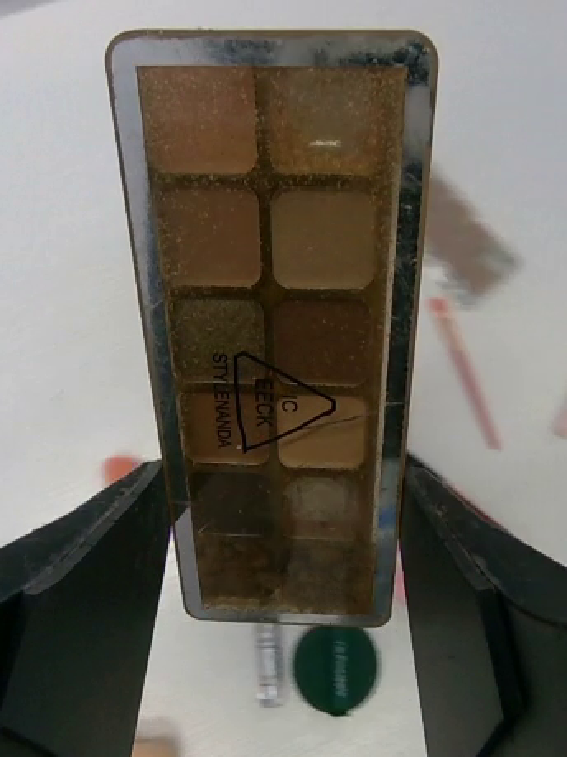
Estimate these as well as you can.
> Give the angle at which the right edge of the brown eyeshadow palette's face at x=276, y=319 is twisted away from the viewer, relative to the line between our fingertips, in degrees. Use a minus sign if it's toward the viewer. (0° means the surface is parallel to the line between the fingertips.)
-2
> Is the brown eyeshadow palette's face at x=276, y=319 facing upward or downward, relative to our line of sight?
Downward.
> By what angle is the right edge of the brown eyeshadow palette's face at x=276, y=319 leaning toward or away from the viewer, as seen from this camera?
Toward the viewer by 5°.
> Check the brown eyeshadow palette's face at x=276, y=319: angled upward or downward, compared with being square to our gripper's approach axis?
Upward.
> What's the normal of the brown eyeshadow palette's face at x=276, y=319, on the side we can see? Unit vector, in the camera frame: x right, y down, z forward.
x=-0.08, y=0.45, z=-0.89
